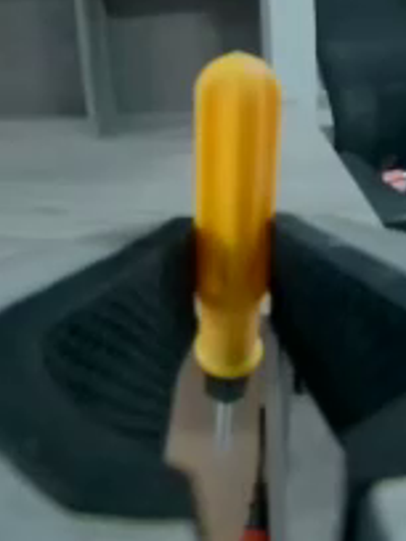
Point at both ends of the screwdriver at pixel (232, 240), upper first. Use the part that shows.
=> (239, 54) and (220, 449)
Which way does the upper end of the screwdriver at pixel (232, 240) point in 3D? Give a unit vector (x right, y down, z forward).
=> x=0.01, y=-0.74, z=-0.68
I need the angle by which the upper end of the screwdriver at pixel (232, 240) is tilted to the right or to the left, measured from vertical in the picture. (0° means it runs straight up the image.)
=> 3° right
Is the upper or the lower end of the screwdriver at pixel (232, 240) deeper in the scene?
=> lower
